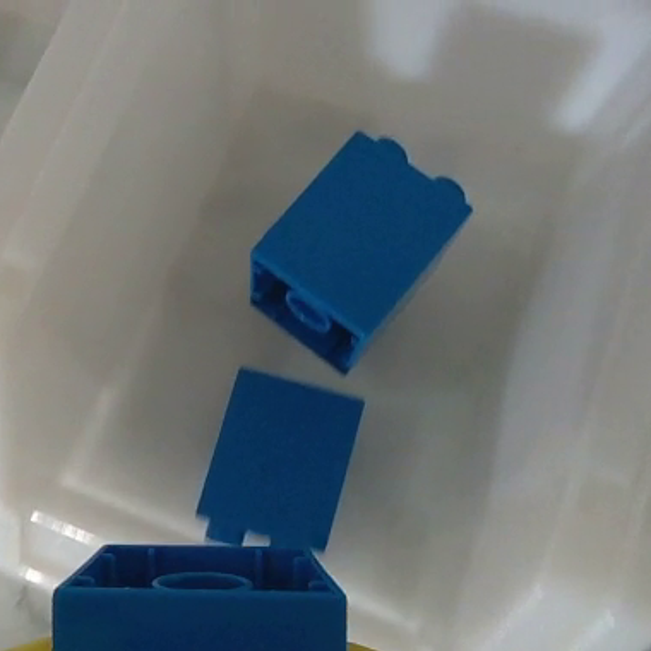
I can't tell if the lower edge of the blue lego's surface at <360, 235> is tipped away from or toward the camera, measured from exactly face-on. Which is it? toward
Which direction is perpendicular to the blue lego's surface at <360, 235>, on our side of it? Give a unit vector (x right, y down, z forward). x=0.10, y=-0.33, z=-0.94
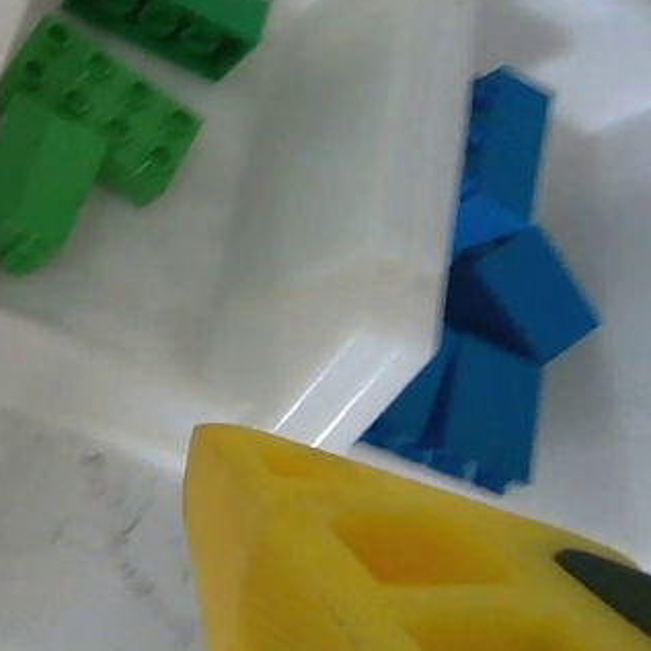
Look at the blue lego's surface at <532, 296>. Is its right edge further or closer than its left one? further
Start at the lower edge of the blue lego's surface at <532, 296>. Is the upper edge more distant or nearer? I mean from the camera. more distant
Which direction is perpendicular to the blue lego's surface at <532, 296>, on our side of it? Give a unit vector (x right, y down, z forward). x=0.56, y=-0.12, z=-0.82
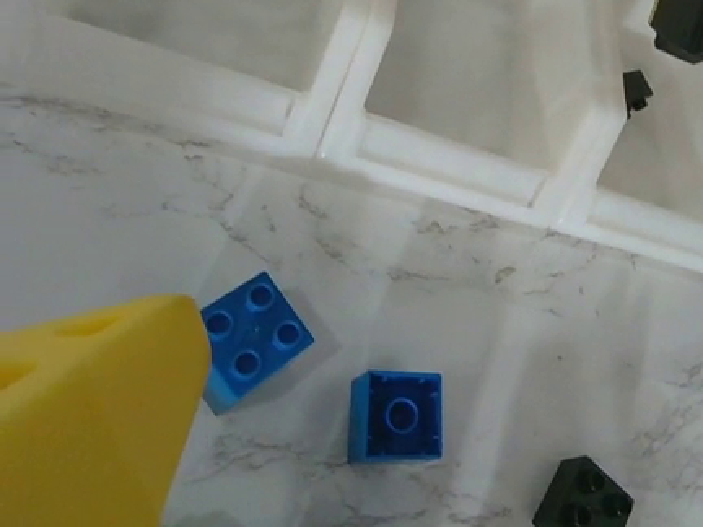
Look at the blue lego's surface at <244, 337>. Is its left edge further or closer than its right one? closer
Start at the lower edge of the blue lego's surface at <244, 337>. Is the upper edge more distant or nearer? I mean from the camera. more distant
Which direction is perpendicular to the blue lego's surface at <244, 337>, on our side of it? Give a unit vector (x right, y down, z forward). x=0.31, y=-0.31, z=-0.90
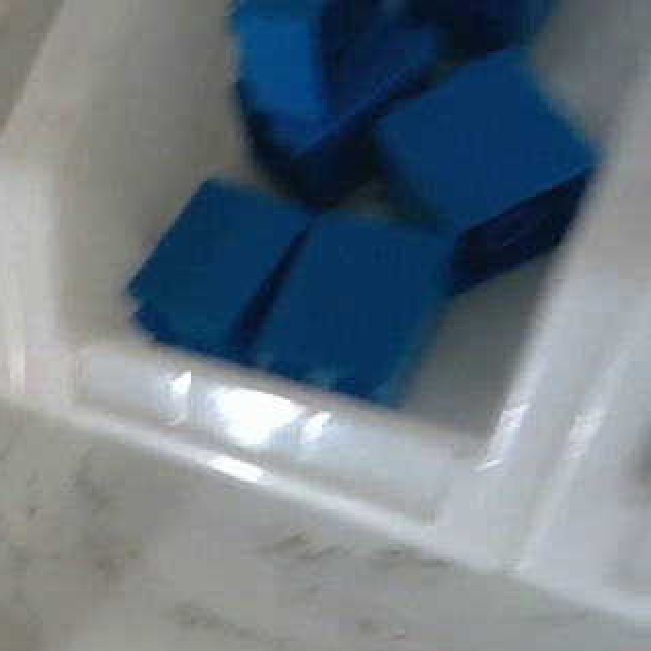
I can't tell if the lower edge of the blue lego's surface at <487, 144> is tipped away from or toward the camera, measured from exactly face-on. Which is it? toward
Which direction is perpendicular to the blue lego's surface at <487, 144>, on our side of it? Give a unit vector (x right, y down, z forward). x=-0.11, y=-0.44, z=-0.89
